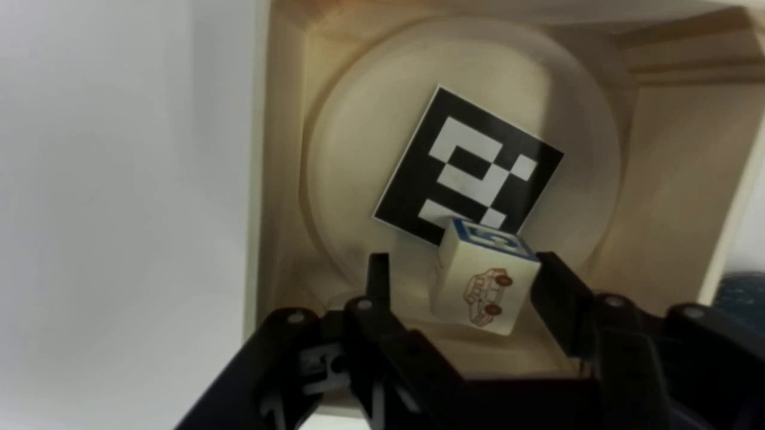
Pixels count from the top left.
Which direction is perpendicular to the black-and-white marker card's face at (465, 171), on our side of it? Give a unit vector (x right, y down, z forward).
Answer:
[0.02, 0.30, -0.95]
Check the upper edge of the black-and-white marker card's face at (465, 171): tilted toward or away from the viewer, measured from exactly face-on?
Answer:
toward the viewer
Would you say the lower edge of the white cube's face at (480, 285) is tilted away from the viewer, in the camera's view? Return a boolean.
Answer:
true
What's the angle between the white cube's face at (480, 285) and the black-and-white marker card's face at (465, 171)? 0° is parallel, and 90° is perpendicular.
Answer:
7 degrees
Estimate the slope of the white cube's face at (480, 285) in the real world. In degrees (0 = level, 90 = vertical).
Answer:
3 degrees
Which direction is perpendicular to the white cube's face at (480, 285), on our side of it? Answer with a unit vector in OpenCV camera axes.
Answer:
[-0.10, 0.30, -0.95]
